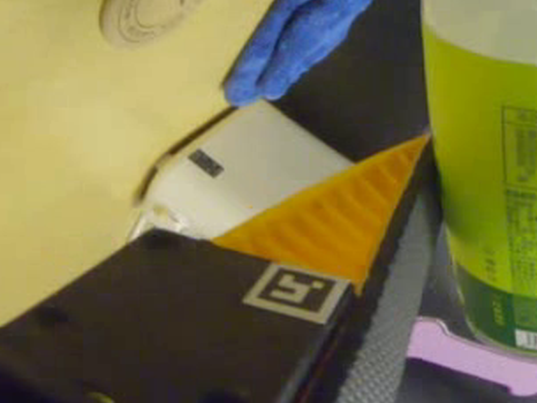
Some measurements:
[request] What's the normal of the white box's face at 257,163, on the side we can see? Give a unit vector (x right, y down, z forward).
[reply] x=0.40, y=-0.55, z=-0.73
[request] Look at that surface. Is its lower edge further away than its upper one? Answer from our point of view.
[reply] no
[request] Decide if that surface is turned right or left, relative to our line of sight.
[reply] right
